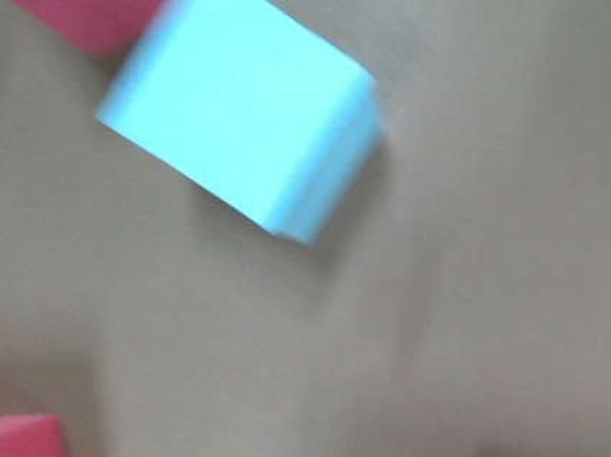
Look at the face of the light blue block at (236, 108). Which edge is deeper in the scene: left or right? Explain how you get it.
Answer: Normal (right, down, forward): x=-0.22, y=-0.11, z=-0.97
Result: The left edge
